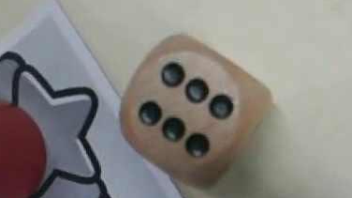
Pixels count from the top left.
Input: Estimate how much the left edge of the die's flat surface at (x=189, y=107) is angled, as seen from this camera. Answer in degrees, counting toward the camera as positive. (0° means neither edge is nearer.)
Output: -12
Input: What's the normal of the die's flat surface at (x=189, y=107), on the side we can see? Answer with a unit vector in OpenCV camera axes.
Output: [-0.23, -0.07, -0.97]
